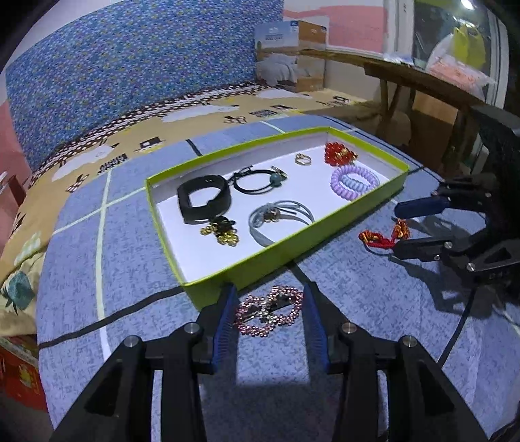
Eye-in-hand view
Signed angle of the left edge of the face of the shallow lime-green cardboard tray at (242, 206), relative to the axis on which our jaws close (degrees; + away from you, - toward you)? 1
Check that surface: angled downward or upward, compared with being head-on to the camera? up
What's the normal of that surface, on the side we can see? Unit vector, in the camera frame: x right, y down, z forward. [-0.04, -0.73, -0.69]
